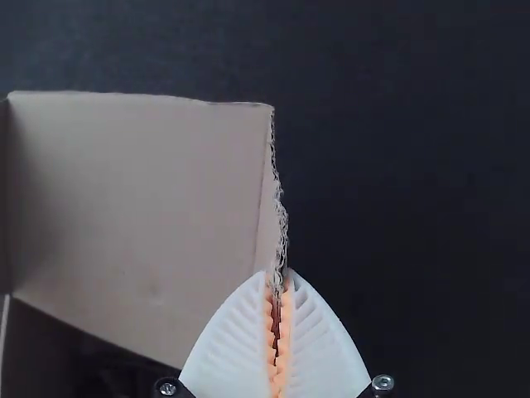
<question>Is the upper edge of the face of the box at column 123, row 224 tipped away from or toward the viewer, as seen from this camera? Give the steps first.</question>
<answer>Normal (right, down, forward): x=-0.31, y=0.12, z=-0.94
Result: Toward.</answer>
